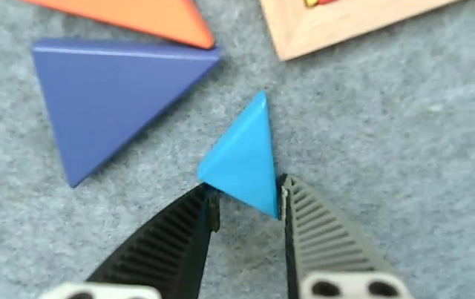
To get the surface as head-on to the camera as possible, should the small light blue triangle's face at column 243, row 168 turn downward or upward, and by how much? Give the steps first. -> Normal (right, down, forward): (0.02, 0.58, -0.82)
Result: turn it up by 38°
